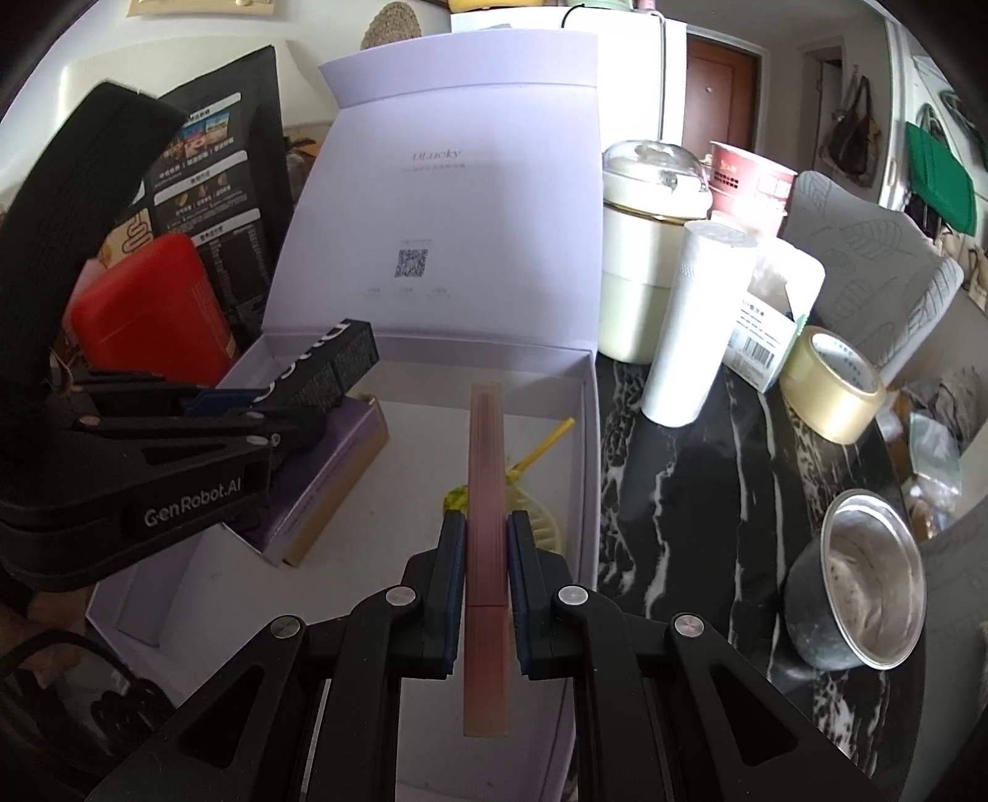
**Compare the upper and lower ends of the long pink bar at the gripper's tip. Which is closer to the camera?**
the lower end

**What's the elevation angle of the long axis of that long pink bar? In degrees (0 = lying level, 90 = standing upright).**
2°

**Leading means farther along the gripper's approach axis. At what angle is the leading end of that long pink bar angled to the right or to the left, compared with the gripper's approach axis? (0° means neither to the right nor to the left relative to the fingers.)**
0°

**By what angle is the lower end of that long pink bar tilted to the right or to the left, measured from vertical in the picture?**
0°

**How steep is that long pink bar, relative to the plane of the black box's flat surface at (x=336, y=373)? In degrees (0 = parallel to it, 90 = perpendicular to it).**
26°

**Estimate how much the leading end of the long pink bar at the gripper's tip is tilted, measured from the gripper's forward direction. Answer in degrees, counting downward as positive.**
-31

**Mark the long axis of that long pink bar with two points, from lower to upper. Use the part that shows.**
(x=487, y=737) and (x=486, y=384)

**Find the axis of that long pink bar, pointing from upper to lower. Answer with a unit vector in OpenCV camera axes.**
[0.02, 0.67, -0.74]

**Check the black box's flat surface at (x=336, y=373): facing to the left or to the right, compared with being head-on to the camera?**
to the right

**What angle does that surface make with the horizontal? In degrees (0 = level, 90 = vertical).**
90°

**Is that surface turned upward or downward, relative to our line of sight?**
downward

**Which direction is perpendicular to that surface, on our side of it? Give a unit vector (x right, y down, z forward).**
[0.91, 0.29, -0.31]

